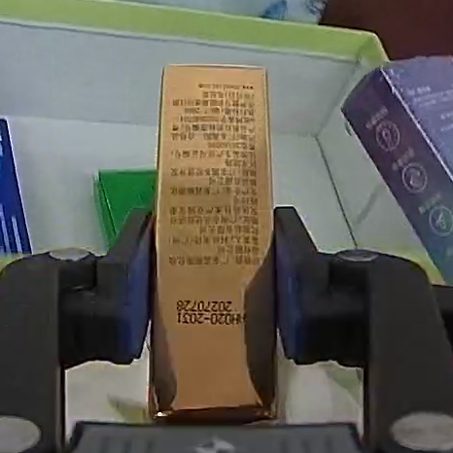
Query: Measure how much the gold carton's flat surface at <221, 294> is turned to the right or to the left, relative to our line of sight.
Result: 6 degrees right.
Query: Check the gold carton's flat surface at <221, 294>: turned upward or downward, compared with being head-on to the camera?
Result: Up.
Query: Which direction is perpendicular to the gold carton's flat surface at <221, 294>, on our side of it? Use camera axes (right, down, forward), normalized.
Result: (0.10, -0.37, -0.93)
